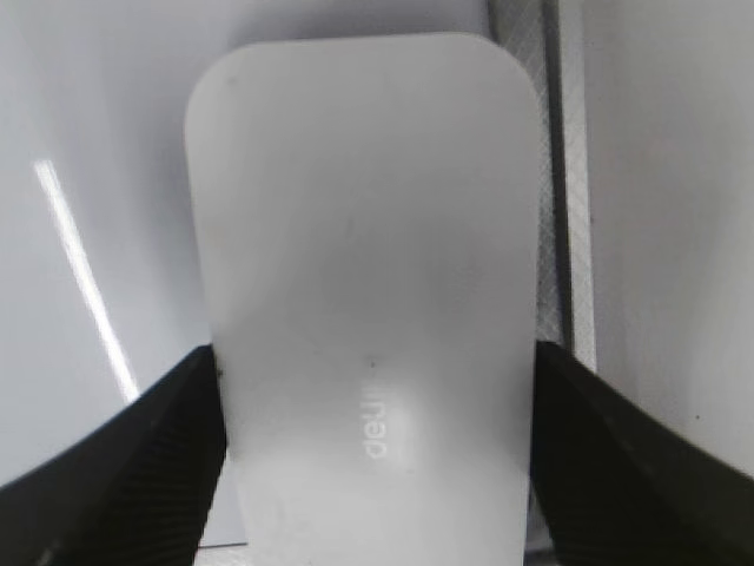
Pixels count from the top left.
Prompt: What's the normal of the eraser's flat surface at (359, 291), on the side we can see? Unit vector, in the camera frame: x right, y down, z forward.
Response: [-0.03, 0.35, -0.94]

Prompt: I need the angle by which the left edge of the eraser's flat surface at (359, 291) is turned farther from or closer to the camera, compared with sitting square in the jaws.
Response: farther by 3°

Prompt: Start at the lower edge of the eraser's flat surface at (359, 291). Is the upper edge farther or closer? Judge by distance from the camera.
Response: closer

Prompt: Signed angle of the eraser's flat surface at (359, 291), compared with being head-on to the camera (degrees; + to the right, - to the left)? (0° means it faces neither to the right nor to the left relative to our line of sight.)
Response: -3

